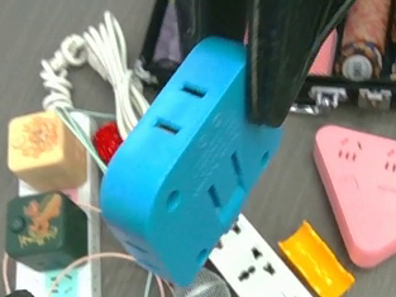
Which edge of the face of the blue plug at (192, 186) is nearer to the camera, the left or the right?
The left edge.
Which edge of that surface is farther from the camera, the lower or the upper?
The lower edge.
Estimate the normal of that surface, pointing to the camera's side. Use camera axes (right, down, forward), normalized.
(0.80, 0.30, -0.52)
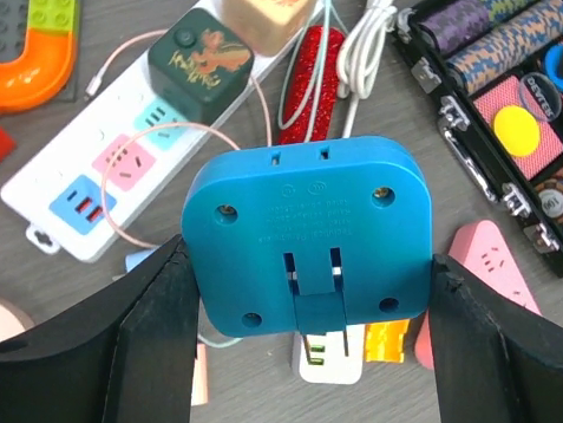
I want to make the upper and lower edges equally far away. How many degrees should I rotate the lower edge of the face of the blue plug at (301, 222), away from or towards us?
Turn it 33° towards us.
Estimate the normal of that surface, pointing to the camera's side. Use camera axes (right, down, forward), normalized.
(-0.05, 0.52, -0.85)
